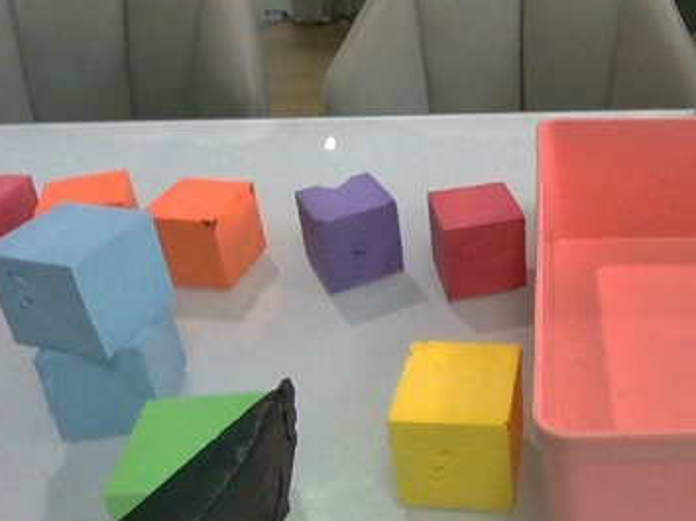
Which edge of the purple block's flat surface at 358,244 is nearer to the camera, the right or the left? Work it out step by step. Normal (right, down, forward): [0.32, 0.48, -0.82]
Result: The left edge.
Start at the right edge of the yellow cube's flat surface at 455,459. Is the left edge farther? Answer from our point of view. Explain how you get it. Normal (right, down, forward): [-0.29, 0.54, -0.79]
Result: Yep.
